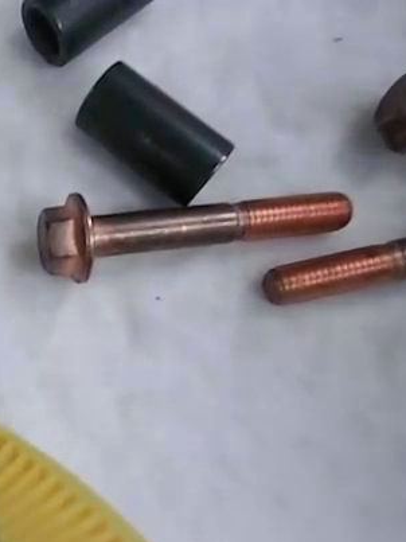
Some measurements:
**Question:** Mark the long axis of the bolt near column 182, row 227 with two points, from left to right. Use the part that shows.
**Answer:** column 37, row 241 and column 351, row 211

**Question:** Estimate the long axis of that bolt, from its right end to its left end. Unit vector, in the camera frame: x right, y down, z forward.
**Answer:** [-0.89, 0.09, -0.44]

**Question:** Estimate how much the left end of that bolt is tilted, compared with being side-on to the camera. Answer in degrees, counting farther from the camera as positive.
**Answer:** -26

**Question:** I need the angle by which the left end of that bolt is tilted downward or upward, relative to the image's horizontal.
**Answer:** down by 5°

